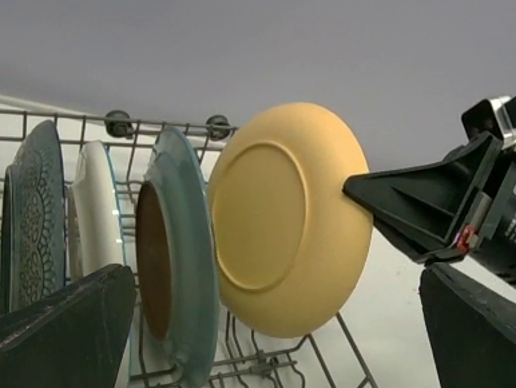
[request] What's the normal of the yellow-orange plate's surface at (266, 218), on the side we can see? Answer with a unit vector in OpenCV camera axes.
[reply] x=-0.71, y=-0.13, z=-0.69
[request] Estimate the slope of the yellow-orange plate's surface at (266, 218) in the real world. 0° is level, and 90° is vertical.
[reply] 74°
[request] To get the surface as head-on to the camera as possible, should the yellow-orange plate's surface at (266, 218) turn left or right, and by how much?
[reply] Turn it right by 45°
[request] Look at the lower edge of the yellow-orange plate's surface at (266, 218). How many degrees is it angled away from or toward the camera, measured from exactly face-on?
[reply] Toward the camera by 8°
